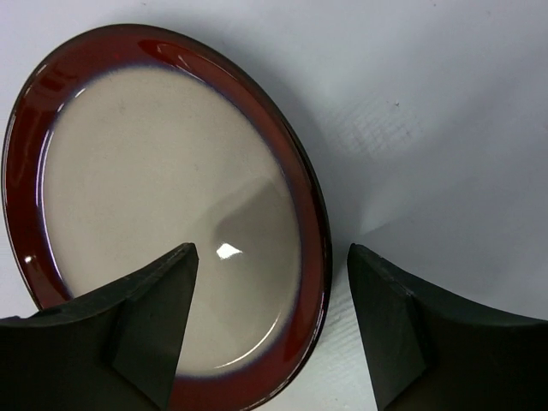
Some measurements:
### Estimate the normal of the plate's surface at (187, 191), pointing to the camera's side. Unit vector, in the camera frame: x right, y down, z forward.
(-0.35, 0.19, -0.92)

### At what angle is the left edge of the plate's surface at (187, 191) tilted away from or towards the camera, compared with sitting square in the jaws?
20 degrees away from the camera

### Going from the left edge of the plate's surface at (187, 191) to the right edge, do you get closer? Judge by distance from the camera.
yes

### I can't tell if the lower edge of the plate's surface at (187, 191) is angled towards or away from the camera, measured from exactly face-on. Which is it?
away from the camera

